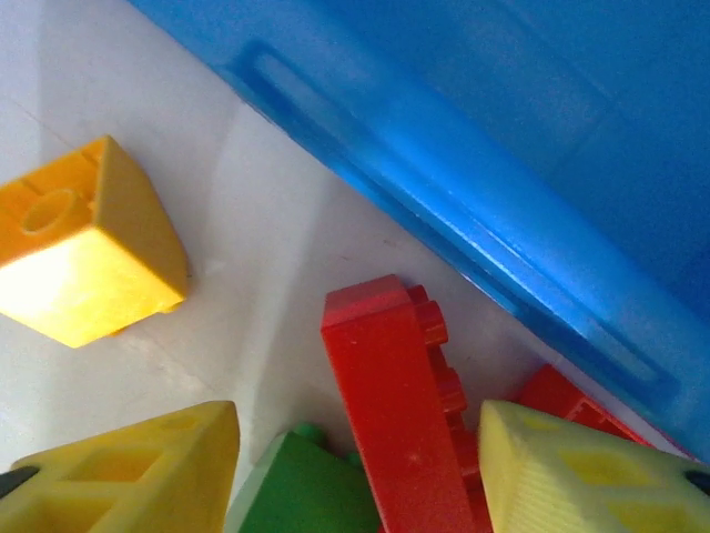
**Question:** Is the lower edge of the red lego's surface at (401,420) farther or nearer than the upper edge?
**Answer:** Farther

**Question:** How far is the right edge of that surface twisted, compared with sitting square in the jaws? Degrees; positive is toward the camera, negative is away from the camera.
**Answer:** -1

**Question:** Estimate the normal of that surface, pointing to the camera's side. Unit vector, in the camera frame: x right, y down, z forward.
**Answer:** [0.01, 0.17, -0.98]

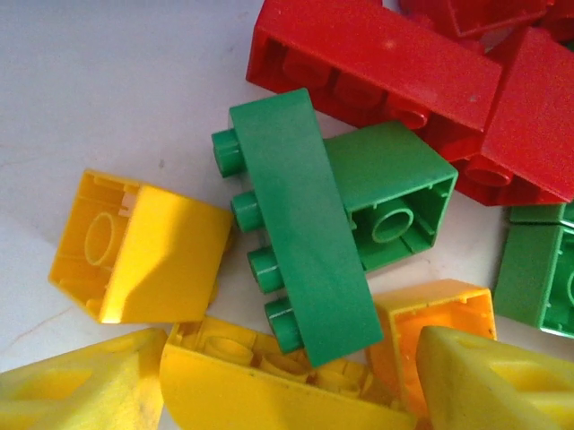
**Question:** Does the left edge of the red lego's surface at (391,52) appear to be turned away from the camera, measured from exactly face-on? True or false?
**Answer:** False

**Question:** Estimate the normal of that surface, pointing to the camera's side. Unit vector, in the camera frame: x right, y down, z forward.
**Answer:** [0.17, -0.01, -0.99]

